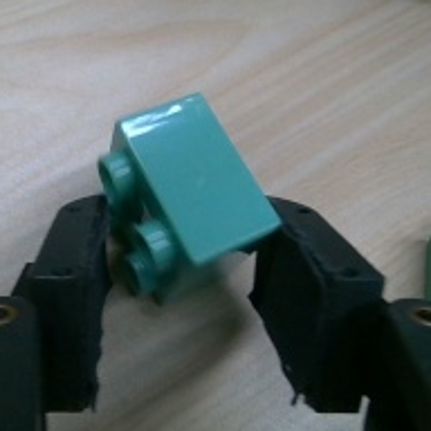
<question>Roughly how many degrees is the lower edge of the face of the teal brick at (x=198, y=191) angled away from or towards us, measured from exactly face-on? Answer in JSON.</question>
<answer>{"direction": "towards", "degrees": 29}</answer>
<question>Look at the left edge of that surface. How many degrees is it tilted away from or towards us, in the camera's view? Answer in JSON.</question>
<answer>{"direction": "towards", "degrees": 17}</answer>
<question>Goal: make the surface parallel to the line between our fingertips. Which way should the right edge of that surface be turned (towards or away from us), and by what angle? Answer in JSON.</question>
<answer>{"turn": "towards", "degrees": 9}</answer>
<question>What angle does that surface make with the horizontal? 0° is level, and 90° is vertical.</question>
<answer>2 degrees</answer>
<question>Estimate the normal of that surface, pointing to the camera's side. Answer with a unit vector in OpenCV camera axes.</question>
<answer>[0.29, -0.43, -0.85]</answer>
